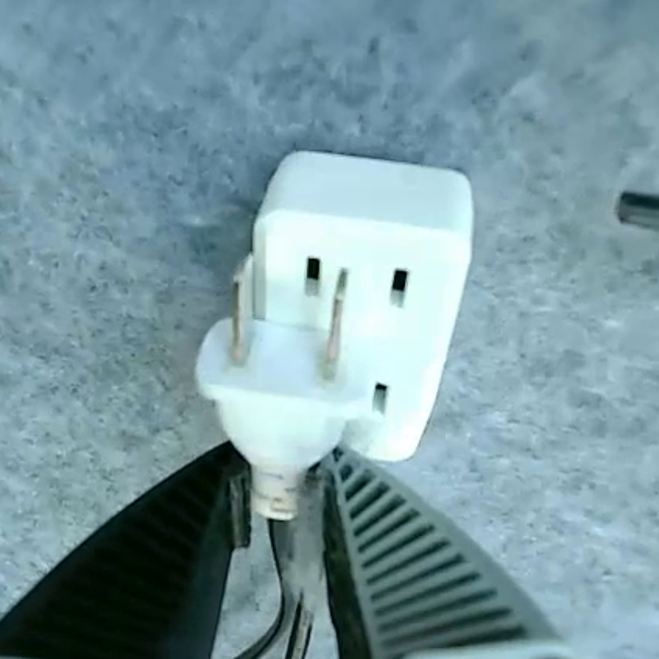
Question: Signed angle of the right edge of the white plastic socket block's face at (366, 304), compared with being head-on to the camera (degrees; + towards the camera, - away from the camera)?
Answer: 5

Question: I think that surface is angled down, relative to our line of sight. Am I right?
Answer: Yep.

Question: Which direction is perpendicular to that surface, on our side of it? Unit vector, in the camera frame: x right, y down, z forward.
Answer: (-0.11, 0.60, -0.79)

